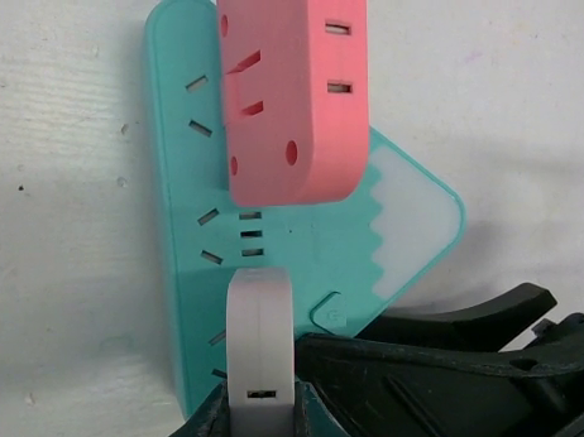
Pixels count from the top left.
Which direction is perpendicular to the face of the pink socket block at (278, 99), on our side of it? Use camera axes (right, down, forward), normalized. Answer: [-0.85, 0.08, -0.52]
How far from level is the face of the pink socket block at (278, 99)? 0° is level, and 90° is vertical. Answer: 86°.
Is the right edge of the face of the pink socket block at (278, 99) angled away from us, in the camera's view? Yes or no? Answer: No.
